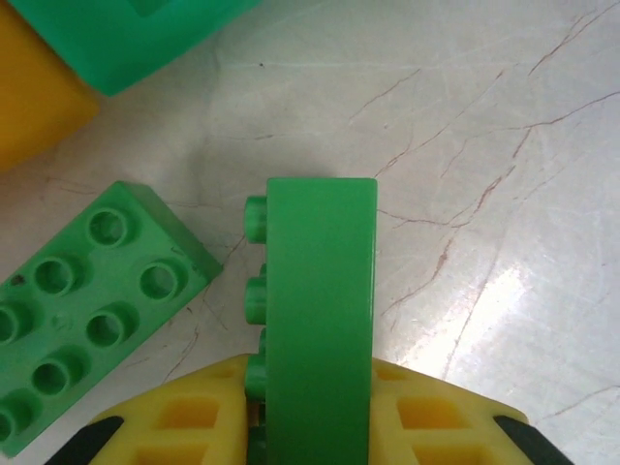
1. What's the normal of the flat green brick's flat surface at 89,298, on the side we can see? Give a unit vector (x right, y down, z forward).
x=0.07, y=0.04, z=-1.00
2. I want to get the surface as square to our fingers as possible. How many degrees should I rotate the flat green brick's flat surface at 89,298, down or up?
turn it 24° down
